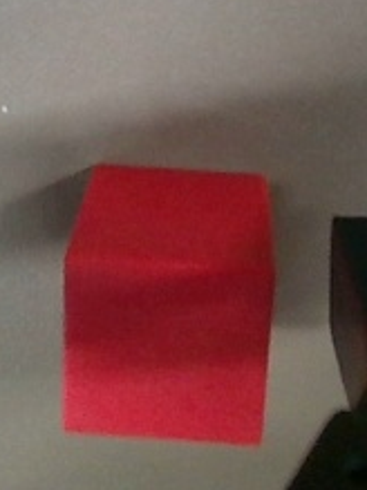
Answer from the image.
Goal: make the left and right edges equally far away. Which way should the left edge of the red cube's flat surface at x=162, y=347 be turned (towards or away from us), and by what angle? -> turn it 9 deg towards us
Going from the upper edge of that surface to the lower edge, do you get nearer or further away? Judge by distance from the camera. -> further away
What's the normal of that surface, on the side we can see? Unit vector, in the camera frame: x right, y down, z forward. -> [-0.11, 0.44, -0.89]
